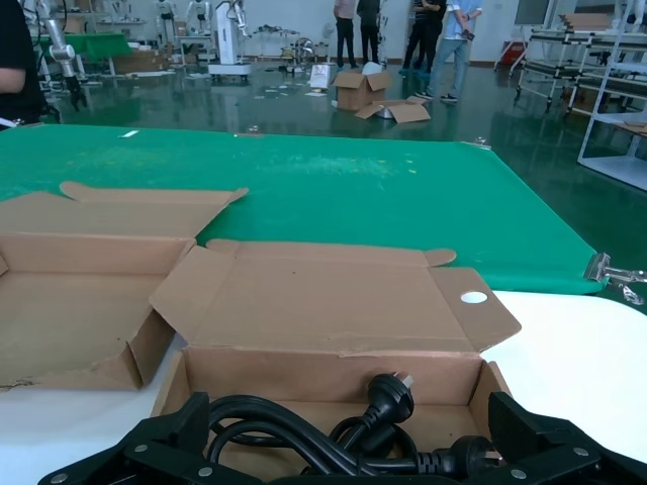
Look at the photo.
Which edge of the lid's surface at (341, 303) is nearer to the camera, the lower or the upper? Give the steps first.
Normal (right, down, forward): [0.03, -0.93, -0.37]
Result: lower
